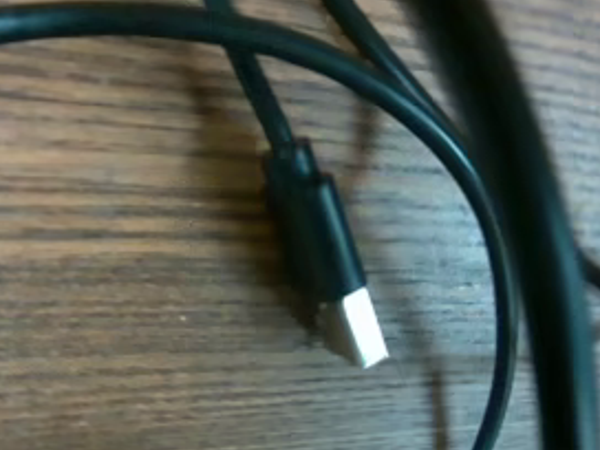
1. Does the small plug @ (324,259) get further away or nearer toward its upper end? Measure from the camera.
Nearer.
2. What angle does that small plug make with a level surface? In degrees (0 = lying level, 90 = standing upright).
4°.
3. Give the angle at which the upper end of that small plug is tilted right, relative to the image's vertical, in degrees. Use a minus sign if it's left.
-22
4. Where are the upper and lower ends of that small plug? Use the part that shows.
(279,146) and (367,368)
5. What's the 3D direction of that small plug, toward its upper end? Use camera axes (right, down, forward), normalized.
[-0.37, -0.90, -0.21]
